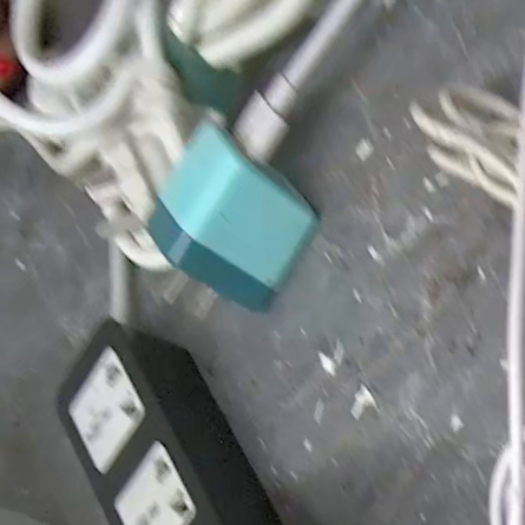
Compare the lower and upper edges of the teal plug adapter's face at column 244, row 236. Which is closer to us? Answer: Upper
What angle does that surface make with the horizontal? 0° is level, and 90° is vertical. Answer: 86 degrees
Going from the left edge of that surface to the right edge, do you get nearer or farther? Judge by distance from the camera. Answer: Farther
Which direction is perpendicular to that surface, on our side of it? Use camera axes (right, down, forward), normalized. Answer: (0.27, 0.54, -0.80)
